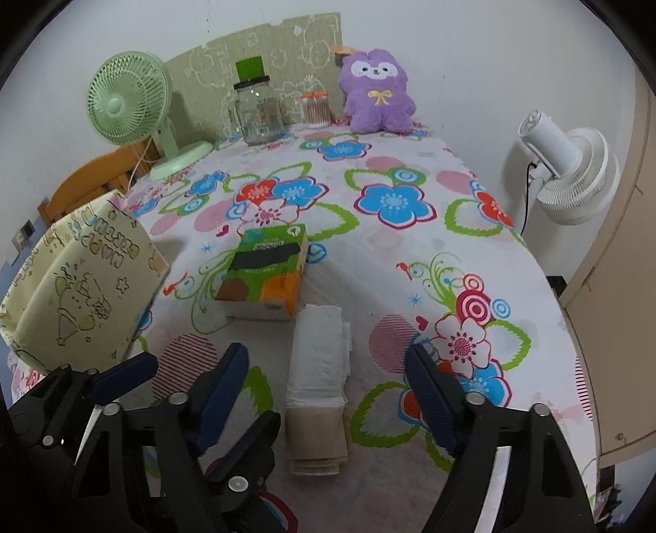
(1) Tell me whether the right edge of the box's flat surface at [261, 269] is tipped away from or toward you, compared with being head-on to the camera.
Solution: toward
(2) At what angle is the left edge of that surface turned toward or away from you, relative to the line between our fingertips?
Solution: 9 degrees away
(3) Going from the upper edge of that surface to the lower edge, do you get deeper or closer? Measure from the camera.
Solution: closer
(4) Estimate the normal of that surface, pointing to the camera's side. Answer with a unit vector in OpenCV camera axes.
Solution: (-0.15, -0.66, -0.73)
